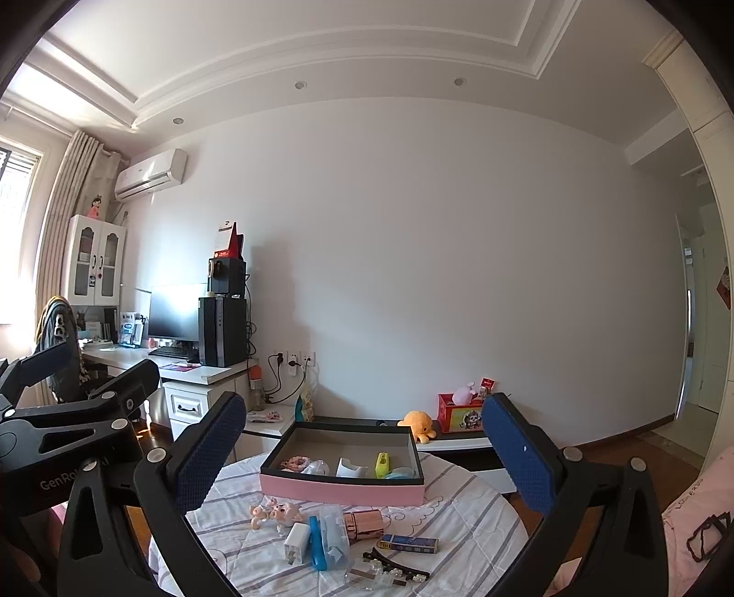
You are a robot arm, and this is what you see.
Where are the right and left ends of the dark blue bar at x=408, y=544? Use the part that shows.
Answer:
x=437, y=546 and x=378, y=539
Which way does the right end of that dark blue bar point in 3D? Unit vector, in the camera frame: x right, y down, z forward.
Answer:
[0.95, -0.04, -0.31]
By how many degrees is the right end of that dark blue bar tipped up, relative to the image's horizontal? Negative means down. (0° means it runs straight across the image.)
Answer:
-7
